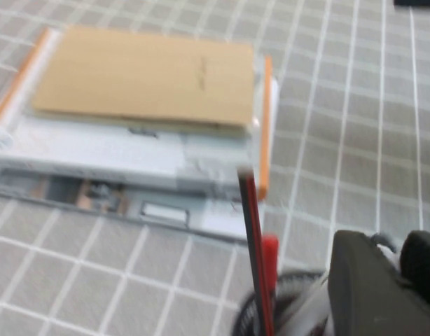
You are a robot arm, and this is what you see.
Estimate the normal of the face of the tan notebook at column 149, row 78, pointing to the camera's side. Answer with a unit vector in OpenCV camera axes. [0.06, -0.62, -0.78]
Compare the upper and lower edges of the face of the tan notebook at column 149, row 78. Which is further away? the upper edge
